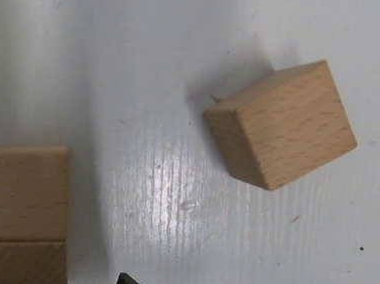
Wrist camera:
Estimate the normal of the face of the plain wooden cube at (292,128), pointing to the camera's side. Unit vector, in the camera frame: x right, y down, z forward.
x=0.29, y=0.07, z=-0.96
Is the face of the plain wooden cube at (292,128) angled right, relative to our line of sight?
yes
